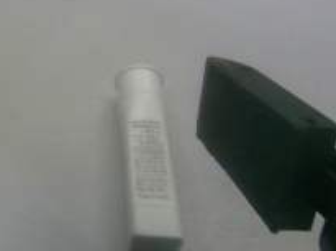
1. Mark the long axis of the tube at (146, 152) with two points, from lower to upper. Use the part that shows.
(158, 250) and (135, 67)
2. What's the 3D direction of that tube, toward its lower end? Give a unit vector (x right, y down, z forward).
(0.12, 0.80, -0.59)
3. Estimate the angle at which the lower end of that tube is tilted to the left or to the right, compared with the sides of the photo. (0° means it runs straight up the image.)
Right by 7°.
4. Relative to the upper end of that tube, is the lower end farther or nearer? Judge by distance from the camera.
Nearer.
